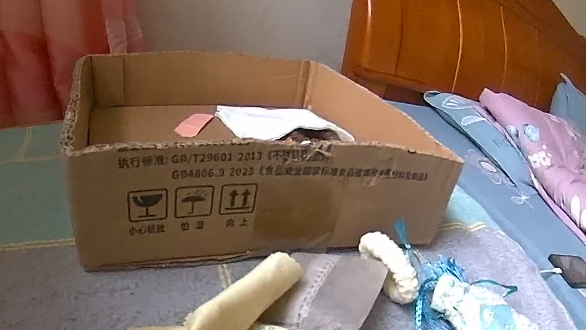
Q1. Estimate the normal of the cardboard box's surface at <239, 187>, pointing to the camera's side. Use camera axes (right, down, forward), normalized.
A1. (0.40, 0.47, -0.79)

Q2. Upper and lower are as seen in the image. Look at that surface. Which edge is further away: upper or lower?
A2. lower

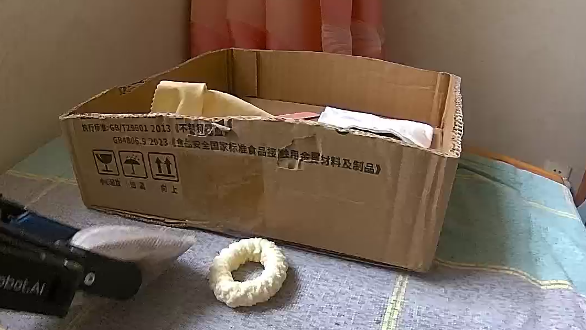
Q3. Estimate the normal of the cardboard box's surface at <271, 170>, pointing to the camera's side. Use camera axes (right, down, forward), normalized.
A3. (-0.32, 0.41, -0.86)

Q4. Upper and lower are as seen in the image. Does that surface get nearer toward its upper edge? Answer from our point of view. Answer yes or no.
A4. yes

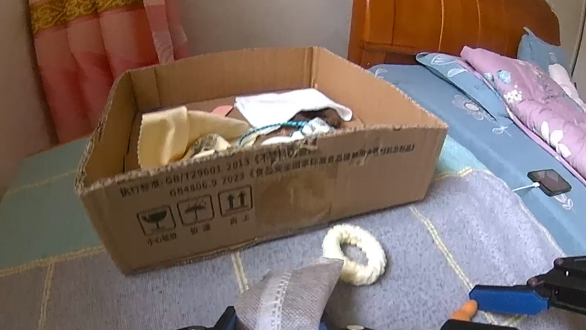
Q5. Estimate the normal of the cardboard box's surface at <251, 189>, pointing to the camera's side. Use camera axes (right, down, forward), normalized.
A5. (0.37, 0.54, -0.76)

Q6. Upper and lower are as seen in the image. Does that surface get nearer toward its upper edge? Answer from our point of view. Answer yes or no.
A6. yes

